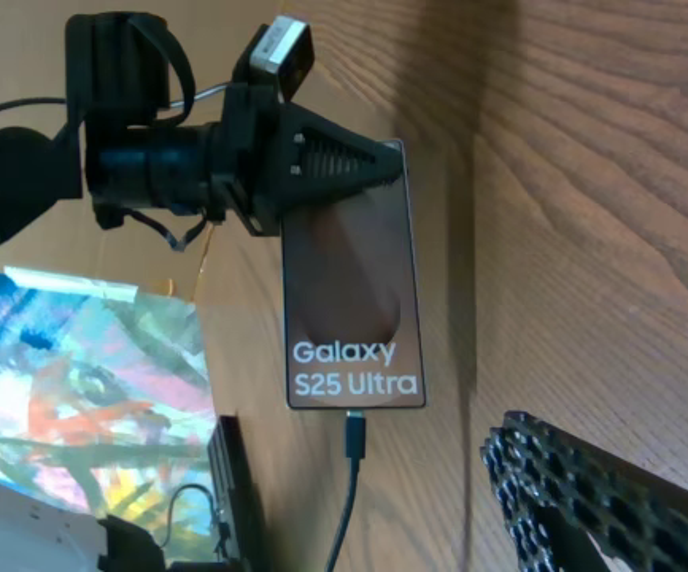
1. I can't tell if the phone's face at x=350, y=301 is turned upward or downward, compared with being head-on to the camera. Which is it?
Up.
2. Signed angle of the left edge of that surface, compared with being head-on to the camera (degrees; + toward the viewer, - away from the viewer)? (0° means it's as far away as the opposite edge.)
2
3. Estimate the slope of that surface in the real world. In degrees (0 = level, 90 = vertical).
61 deg.
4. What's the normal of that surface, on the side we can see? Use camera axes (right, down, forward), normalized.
(0.03, -0.24, -0.97)
